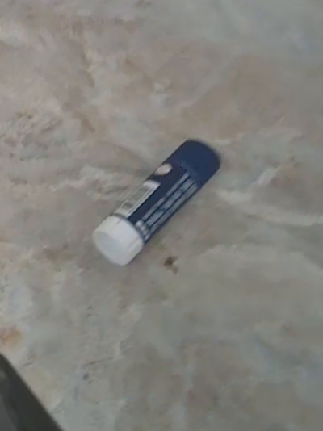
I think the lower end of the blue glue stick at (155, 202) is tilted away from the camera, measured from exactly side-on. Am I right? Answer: no
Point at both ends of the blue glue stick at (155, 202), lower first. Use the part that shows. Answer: (103, 254) and (209, 147)
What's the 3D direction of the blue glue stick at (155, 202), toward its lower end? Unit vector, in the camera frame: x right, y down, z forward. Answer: x=-0.57, y=0.62, z=-0.54
